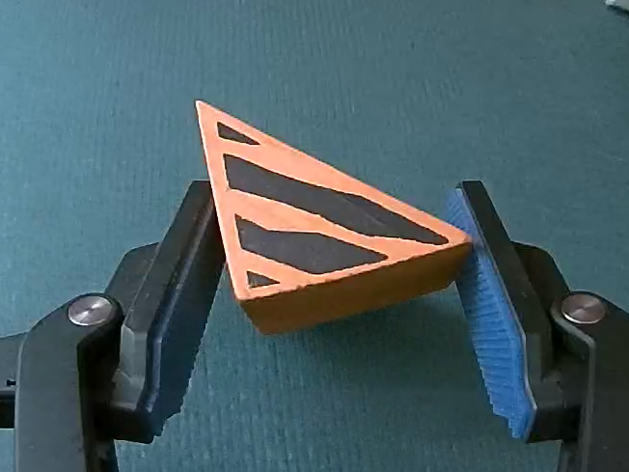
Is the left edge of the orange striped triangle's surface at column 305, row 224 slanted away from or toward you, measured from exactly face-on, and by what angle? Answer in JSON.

{"direction": "toward", "degrees": 4}

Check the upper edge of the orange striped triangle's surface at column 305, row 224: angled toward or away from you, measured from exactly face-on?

Away.

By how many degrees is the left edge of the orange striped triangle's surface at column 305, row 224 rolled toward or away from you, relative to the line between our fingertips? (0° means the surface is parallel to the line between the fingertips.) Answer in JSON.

{"direction": "toward", "degrees": 5}

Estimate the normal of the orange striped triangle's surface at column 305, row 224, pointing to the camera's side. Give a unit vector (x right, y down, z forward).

x=0.07, y=-0.59, z=-0.81

